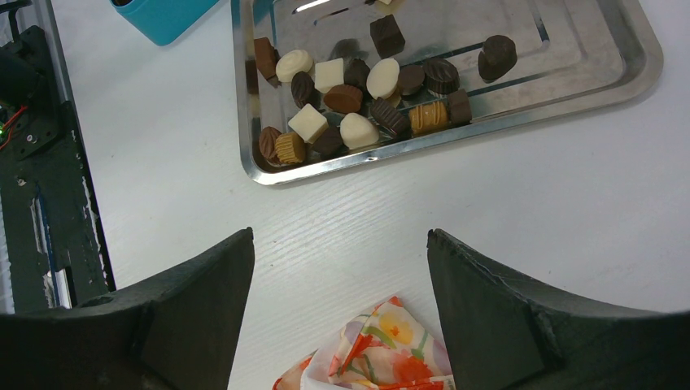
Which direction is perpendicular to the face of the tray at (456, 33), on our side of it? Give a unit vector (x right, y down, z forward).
(-0.26, -0.26, -0.93)
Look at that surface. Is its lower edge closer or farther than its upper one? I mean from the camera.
Closer.
